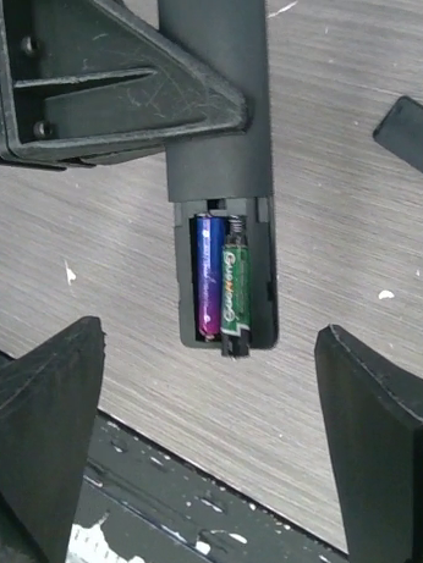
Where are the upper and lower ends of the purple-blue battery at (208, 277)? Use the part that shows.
(209, 214) and (208, 340)

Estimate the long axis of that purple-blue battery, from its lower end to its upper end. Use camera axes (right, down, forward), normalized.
x=0.01, y=-1.00, z=-0.05

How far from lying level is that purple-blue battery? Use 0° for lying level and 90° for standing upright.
3 deg

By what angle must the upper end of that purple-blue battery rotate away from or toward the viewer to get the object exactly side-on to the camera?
turn it away from the viewer by 3 deg

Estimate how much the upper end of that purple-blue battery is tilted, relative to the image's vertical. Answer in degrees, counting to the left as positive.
-1

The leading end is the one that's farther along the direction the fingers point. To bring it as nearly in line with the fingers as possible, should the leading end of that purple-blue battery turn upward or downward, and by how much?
turn it downward by 42 deg

